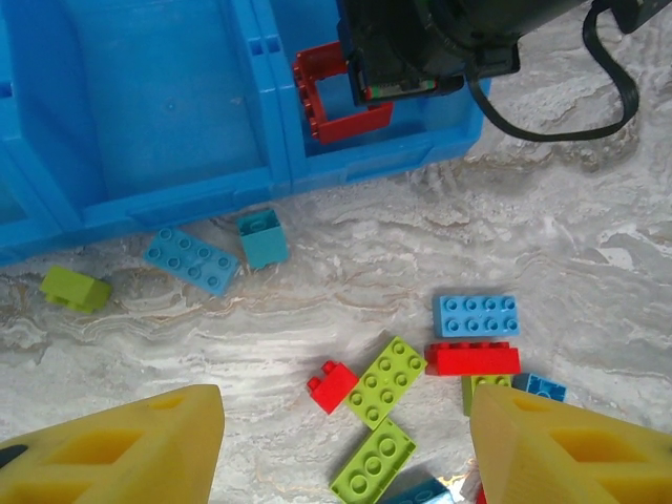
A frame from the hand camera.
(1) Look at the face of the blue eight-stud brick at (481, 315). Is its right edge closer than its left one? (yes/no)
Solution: no
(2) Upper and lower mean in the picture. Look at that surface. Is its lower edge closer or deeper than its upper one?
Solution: closer
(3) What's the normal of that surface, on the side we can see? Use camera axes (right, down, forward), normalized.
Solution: (0.09, -0.28, -0.95)
